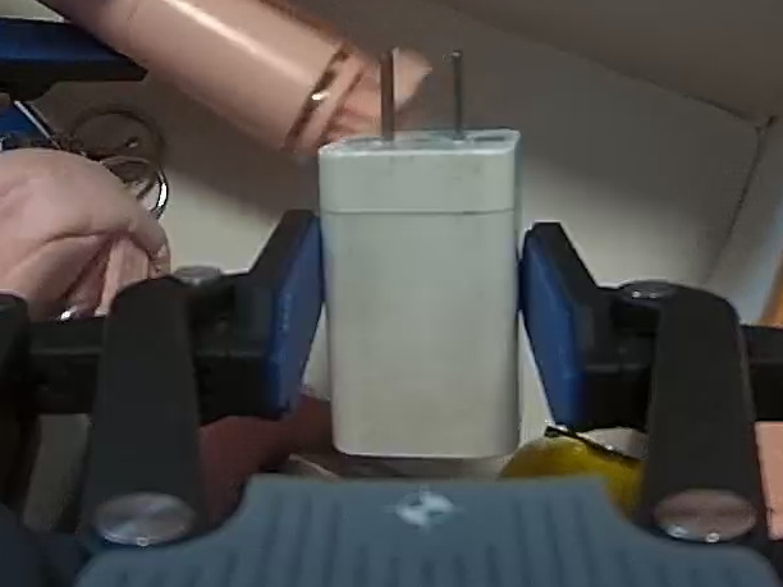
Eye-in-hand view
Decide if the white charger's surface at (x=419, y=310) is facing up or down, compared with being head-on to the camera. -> down
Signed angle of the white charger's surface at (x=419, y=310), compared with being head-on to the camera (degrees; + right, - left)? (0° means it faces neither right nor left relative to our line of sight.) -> -5
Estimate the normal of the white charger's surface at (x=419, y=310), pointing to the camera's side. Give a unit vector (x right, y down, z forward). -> x=-0.11, y=0.13, z=-0.98
